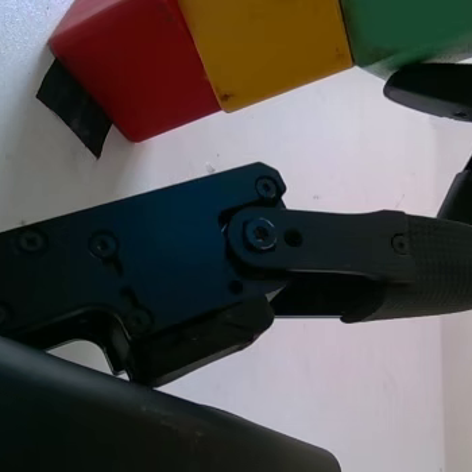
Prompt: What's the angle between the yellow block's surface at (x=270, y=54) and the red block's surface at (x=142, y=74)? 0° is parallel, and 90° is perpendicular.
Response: 3°.

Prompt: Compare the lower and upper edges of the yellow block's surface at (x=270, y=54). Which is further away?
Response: Lower.

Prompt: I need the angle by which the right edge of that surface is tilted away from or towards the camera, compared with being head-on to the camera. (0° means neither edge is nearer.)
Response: 9° towards.

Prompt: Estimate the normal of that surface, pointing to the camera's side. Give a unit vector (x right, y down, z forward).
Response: [-0.18, 0.71, -0.68]

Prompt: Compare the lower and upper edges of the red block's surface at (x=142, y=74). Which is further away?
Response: Lower.

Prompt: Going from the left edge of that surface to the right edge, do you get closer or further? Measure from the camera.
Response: Closer.

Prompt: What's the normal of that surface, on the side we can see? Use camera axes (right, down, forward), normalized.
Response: [-0.17, 0.75, -0.64]

